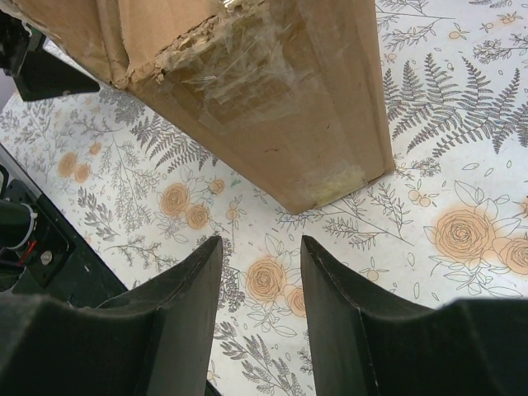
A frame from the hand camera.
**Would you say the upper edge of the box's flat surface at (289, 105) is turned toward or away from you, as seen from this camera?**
Toward

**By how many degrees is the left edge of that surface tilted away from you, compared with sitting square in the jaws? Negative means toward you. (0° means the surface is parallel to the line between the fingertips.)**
-16

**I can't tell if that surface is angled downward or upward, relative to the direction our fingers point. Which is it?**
Down

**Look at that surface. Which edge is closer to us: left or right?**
Left

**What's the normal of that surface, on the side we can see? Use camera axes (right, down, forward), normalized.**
[0.27, 0.87, -0.41]

